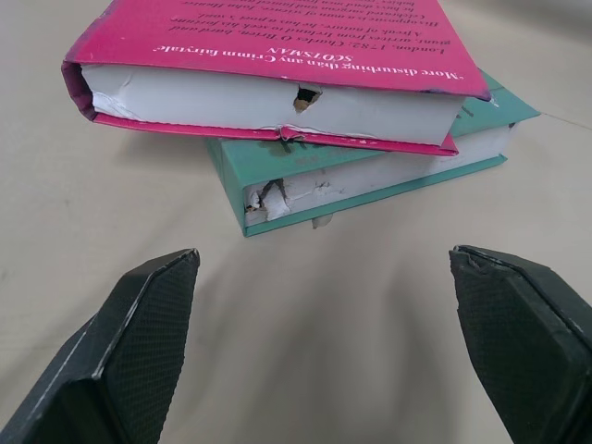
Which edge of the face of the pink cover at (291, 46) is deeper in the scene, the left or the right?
Right
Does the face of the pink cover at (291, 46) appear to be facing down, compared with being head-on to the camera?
No
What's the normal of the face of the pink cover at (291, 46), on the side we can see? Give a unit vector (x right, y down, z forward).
(0.09, -0.65, -0.75)
